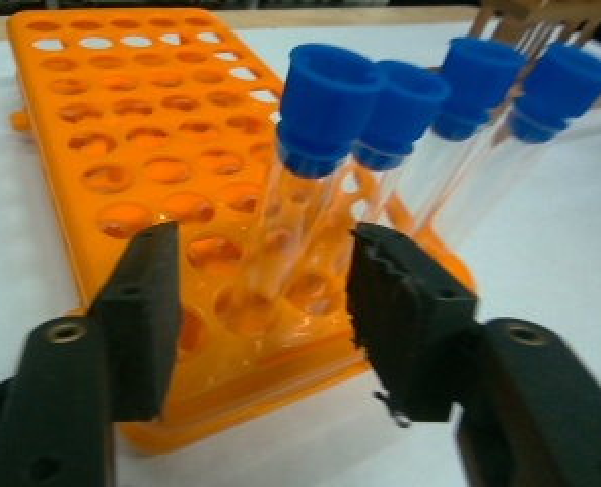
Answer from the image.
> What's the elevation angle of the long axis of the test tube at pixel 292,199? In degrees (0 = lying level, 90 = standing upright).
82°.
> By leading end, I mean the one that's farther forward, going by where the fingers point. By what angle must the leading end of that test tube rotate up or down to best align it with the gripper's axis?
Turn it 53° up.
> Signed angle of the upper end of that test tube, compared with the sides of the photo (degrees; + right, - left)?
19
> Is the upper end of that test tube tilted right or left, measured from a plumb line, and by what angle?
1° right.
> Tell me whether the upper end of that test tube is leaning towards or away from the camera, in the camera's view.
Towards the camera.
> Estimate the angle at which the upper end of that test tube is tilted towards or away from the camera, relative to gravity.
8° towards the camera.
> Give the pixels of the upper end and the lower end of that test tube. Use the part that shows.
344,50 and 244,336
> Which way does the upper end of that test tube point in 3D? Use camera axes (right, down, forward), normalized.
[0.24, -0.58, -0.78]
